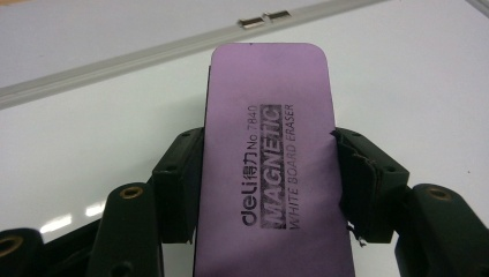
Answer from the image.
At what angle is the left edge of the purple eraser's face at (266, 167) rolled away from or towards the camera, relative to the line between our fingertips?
away by 1°
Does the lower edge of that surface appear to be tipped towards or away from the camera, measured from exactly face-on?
towards
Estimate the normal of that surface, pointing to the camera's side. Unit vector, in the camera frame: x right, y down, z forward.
x=-0.01, y=-0.36, z=-0.93
